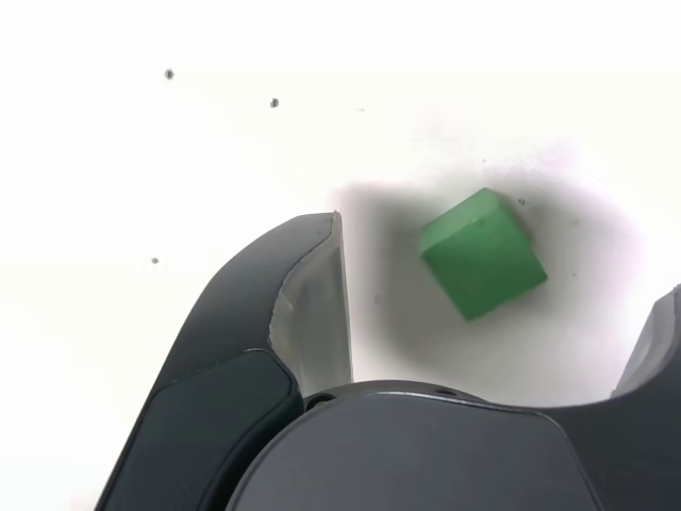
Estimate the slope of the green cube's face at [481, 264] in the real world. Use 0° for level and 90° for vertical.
2°

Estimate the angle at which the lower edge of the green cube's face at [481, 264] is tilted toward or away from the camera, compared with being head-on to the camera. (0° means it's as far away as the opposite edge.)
away from the camera by 19°

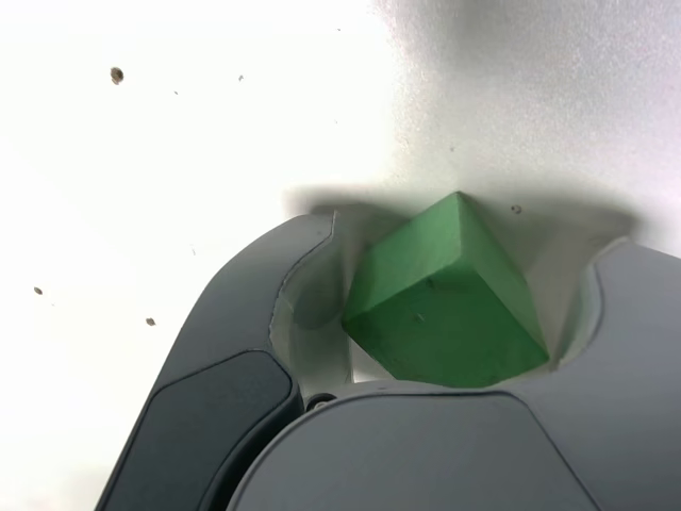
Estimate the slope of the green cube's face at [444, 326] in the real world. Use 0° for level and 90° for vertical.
3°

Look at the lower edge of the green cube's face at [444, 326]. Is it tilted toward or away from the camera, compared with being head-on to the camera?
away from the camera

